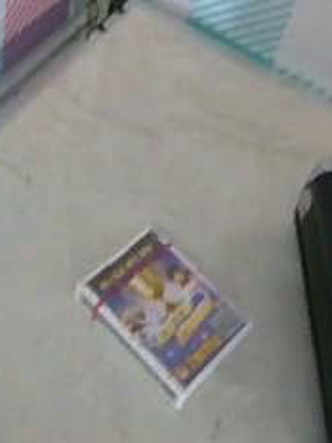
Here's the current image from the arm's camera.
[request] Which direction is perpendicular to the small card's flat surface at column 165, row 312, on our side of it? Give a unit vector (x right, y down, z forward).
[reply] [0.15, -0.53, -0.84]
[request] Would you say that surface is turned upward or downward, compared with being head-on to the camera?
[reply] up
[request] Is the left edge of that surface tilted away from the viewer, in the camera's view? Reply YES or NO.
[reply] NO
